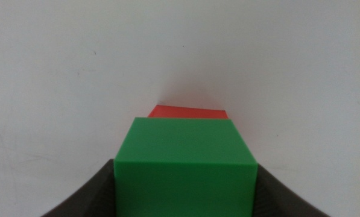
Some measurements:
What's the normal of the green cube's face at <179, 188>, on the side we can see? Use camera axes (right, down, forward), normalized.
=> [0.06, 0.18, -0.98]
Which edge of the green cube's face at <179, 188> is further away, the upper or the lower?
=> the lower edge
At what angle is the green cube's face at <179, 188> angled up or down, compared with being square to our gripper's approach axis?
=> 10 degrees up
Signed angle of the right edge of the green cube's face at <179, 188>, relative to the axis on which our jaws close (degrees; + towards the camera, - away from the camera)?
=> -1
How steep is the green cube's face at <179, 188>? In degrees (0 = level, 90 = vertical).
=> 7 degrees
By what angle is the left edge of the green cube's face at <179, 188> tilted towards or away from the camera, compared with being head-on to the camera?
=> 4 degrees towards the camera
